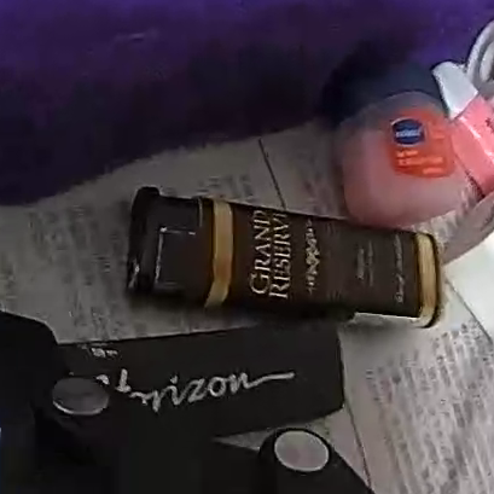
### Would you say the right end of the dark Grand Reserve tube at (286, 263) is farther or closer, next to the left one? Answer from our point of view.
farther

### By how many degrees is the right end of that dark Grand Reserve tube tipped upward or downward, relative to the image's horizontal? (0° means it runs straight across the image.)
down by 4 deg

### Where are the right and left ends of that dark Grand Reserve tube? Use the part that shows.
(447, 273) and (123, 248)

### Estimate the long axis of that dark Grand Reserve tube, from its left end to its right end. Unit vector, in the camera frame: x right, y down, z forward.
[0.90, 0.10, 0.43]

